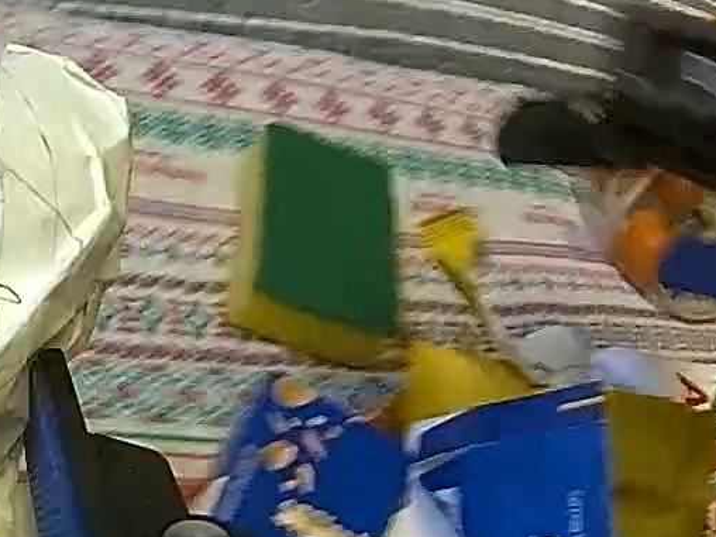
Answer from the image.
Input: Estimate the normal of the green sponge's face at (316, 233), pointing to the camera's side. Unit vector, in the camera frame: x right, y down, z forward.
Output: [0.48, -0.57, -0.67]
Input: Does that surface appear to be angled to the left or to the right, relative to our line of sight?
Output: Right
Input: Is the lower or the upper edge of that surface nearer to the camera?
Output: Lower
